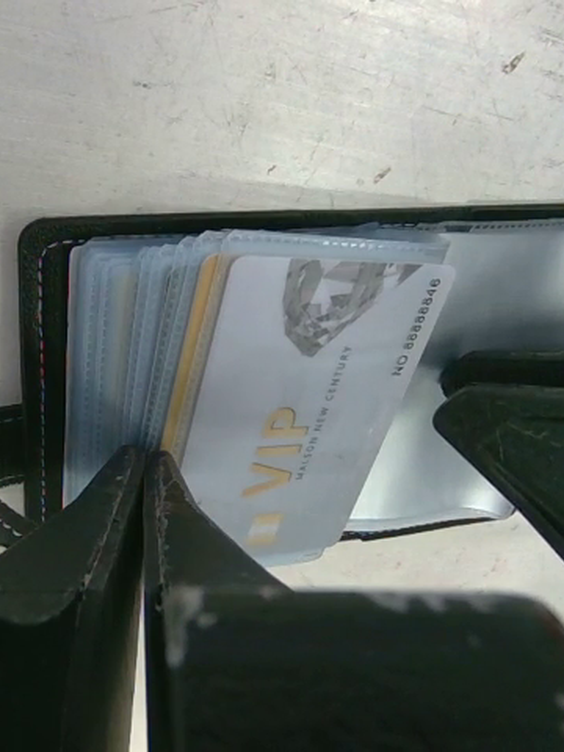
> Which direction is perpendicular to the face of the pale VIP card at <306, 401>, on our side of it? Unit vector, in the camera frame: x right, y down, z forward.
(0.40, 0.54, -0.74)
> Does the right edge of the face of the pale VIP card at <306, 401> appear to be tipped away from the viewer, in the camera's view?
yep
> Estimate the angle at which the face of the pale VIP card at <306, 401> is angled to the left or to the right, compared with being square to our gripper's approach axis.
17° to the right
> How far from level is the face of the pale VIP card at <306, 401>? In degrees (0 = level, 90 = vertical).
4°
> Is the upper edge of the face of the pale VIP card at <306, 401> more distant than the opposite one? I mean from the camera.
nope
